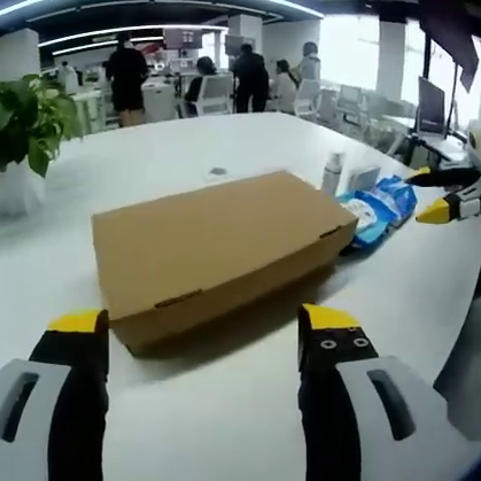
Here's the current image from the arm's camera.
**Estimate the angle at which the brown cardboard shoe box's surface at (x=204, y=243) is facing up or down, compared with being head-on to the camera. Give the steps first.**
Normal (right, down, forward): (0.07, -0.75, -0.66)
Result: 48 deg up

